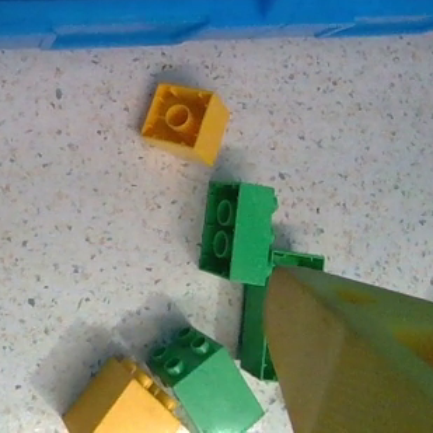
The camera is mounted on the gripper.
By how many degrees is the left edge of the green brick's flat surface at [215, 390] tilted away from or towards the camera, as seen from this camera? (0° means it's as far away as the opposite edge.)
29 degrees towards the camera

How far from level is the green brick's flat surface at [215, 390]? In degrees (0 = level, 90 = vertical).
1 degree

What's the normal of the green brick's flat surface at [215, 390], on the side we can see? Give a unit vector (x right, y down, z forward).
[0.48, 0.06, -0.88]

